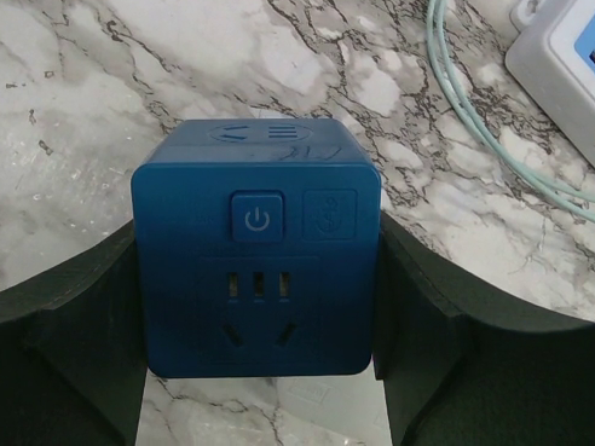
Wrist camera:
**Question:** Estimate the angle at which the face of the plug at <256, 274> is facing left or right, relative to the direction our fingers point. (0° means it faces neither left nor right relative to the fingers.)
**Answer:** right by 6 degrees

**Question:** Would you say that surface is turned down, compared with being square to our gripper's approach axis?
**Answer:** no

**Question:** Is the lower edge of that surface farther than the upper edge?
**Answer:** yes

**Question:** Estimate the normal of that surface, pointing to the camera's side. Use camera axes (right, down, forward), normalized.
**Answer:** (0.10, 0.35, -0.93)

